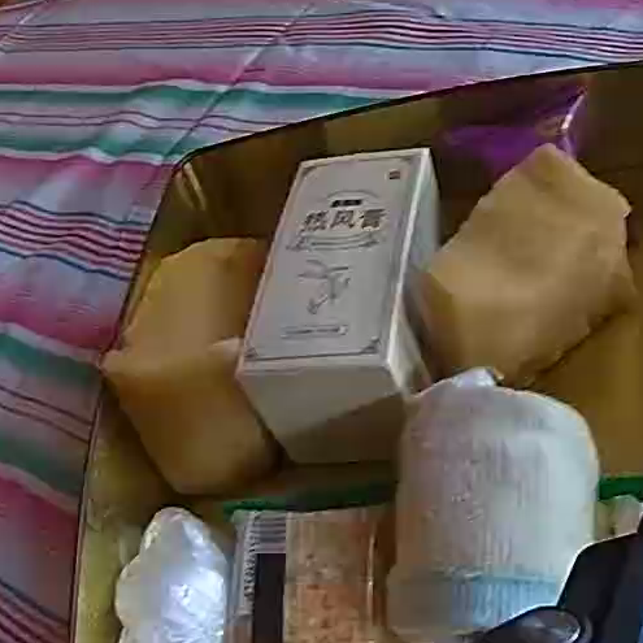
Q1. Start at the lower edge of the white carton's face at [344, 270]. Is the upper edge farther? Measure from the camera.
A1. Yes.

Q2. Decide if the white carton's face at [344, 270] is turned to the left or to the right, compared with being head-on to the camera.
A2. To the left.

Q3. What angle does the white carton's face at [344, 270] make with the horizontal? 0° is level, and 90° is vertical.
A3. 2 degrees.

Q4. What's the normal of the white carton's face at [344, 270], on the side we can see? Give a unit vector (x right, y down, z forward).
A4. x=-0.31, y=-0.64, z=-0.70

